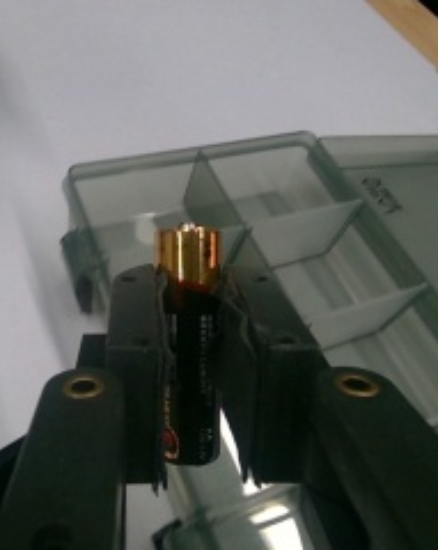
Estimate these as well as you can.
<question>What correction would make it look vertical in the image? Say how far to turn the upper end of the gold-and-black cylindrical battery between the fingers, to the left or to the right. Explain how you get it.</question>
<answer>Ends: upper column 188, row 225; lower column 196, row 463
Result: Turn it right by 2 deg</answer>
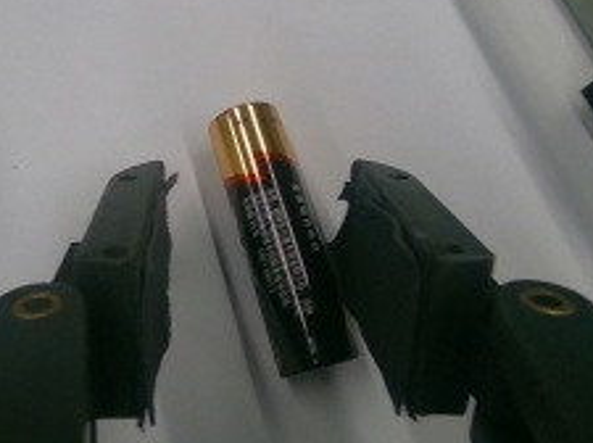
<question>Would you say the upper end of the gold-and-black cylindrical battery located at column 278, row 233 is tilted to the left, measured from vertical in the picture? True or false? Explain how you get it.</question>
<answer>Ends: upper column 236, row 107; lower column 322, row 366
Result: True</answer>
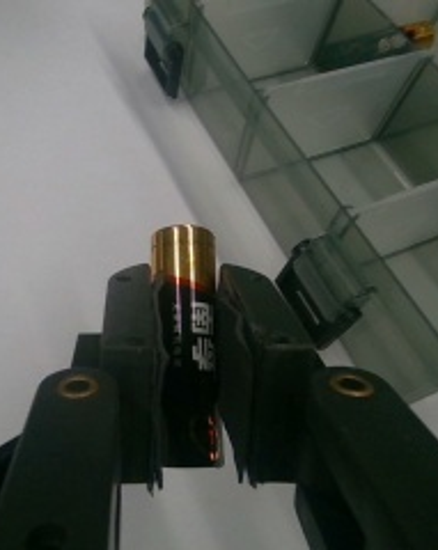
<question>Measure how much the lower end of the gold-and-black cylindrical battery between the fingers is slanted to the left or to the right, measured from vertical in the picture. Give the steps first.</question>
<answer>Ends: lower column 194, row 466; upper column 180, row 225
Result: Right by 3 deg</answer>
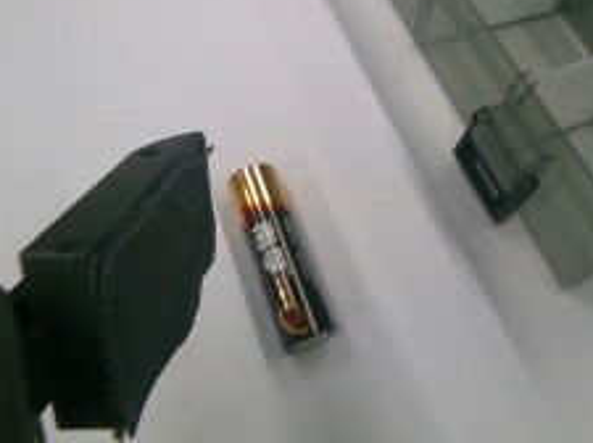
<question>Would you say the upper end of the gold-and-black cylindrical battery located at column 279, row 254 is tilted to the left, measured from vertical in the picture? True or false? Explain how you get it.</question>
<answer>Ends: upper column 250, row 166; lower column 309, row 347
Result: True</answer>
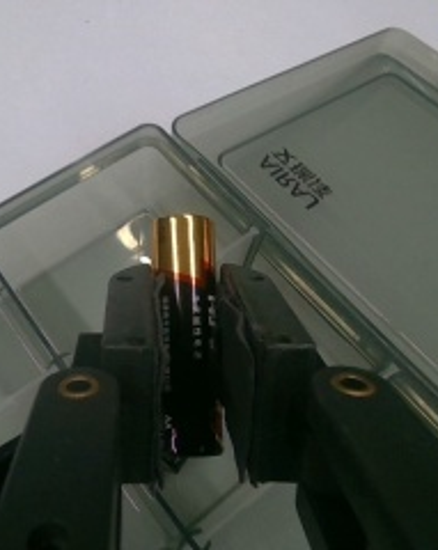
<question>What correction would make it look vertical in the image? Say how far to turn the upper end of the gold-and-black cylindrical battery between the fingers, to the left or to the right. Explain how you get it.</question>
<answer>Ends: upper column 185, row 217; lower column 193, row 457
Result: Turn it right by 2 deg</answer>
